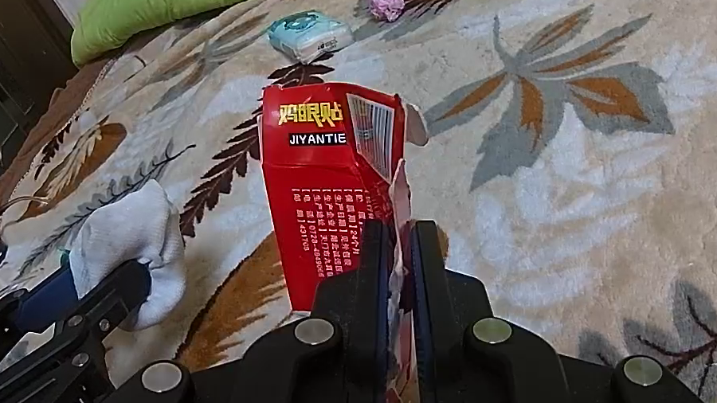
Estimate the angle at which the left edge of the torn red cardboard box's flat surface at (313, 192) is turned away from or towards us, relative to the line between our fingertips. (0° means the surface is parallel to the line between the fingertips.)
17 degrees away from us
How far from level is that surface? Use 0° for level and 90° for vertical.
60 degrees
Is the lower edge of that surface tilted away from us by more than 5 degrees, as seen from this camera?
yes
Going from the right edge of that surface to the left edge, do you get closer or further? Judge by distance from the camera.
further
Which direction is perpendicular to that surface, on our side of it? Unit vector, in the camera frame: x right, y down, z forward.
(-0.36, 0.34, -0.87)
